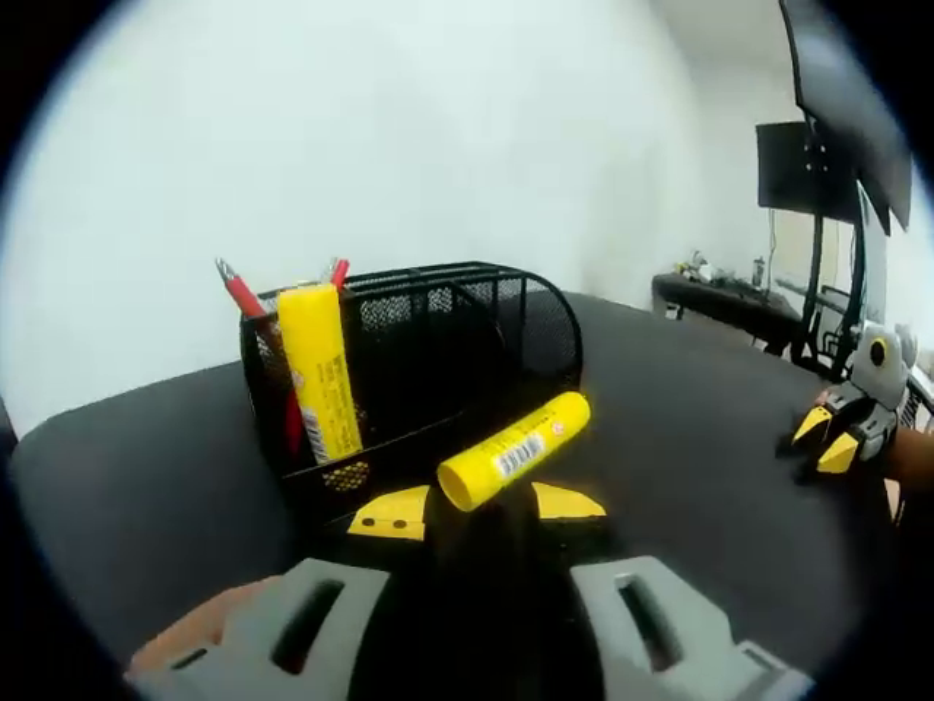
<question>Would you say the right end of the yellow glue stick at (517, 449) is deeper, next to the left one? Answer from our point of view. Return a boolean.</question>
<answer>True</answer>
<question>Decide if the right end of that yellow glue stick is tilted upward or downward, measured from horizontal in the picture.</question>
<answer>Up.</answer>
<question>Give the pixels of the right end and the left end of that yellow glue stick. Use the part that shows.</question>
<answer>(587, 401) and (445, 493)</answer>
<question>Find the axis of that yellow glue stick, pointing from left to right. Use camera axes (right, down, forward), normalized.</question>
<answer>(0.76, -0.24, 0.60)</answer>
